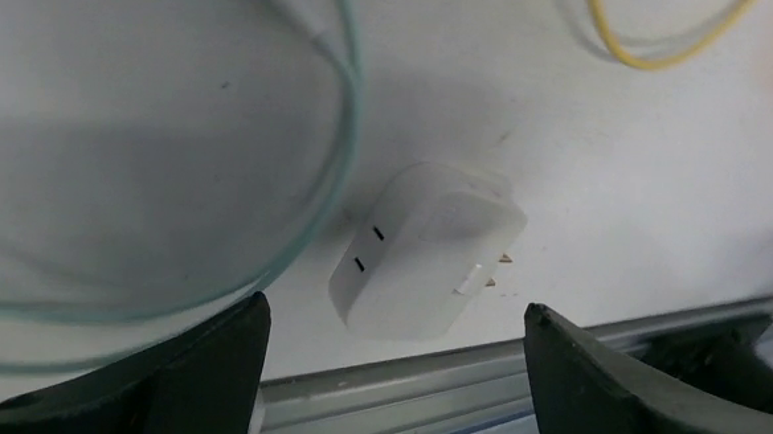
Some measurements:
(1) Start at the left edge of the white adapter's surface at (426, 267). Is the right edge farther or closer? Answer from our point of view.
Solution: farther
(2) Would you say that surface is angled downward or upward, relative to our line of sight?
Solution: downward
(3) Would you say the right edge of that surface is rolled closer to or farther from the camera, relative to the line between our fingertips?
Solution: farther from the camera
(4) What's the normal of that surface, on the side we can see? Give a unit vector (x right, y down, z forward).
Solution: [0.43, 0.57, -0.70]
